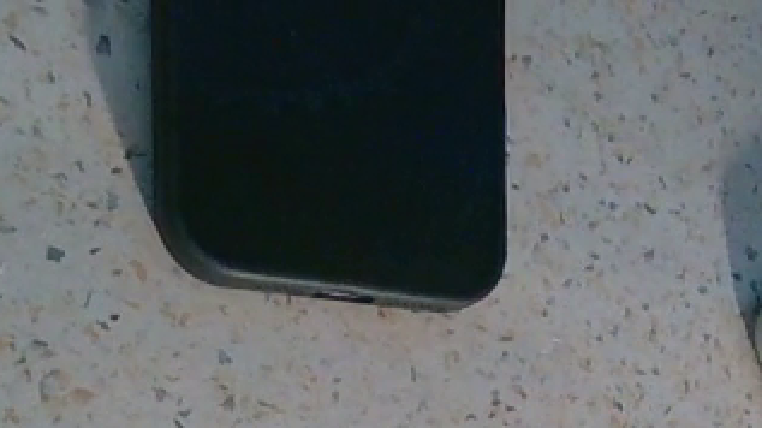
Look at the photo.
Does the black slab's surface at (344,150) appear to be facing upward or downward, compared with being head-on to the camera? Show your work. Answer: Normal (right, down, forward): x=0.49, y=-0.32, z=-0.81
Result: Up.
